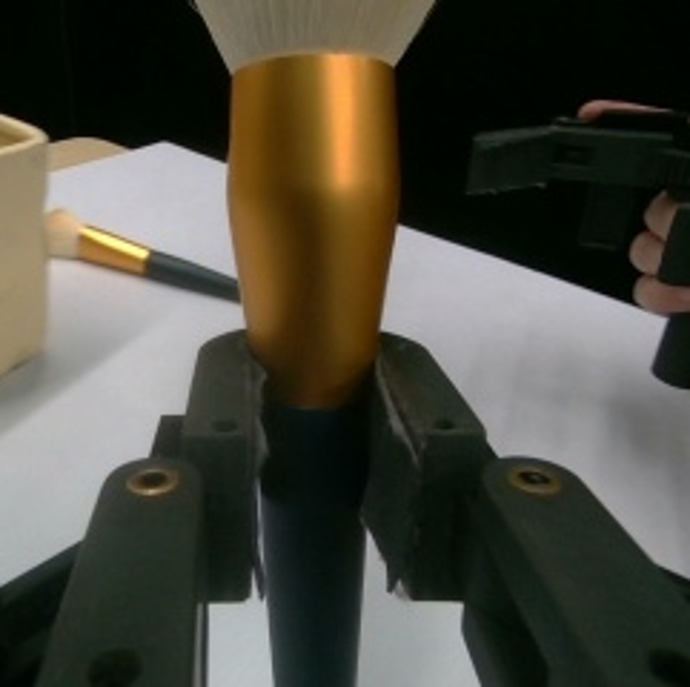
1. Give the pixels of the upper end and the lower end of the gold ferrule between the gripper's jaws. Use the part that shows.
311,57 and 314,405
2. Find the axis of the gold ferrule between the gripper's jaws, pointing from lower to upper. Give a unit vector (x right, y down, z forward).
[0.01, -0.95, -0.30]
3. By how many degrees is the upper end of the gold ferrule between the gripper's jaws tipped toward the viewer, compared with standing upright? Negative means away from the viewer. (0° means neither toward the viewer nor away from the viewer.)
-14
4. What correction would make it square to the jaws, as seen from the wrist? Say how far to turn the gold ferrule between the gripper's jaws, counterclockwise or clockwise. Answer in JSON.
{"turn": "CW", "degrees": 2}
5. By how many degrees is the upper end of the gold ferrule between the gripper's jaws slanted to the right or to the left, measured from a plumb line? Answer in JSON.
{"direction": "left", "degrees": 16}
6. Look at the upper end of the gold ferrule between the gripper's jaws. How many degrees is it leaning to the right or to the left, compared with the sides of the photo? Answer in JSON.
{"direction": "left", "degrees": 1}
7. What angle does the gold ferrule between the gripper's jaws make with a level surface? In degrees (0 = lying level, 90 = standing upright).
69°
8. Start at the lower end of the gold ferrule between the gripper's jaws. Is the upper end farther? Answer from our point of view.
no
